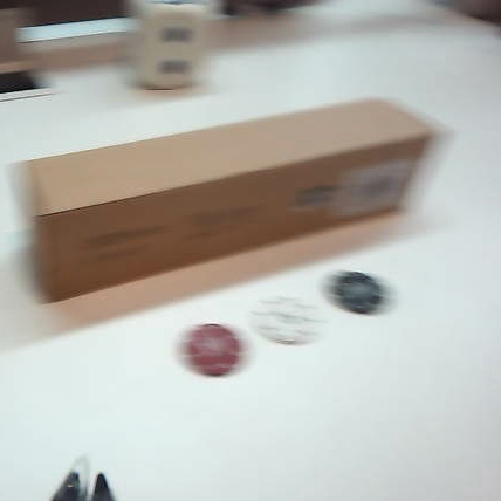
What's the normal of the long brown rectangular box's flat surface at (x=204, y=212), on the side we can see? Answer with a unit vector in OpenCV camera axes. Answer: (0.50, 0.58, -0.64)
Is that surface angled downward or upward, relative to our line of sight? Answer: Down
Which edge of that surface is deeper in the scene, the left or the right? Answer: Right
